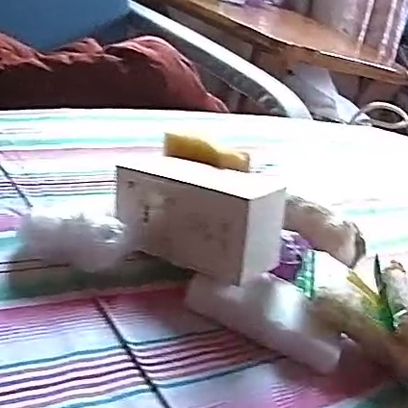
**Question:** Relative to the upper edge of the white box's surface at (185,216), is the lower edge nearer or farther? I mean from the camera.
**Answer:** Farther

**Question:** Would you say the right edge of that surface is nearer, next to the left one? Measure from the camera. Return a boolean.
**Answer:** True

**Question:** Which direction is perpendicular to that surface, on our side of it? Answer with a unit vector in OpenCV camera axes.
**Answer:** x=-0.54, y=0.17, z=-0.83

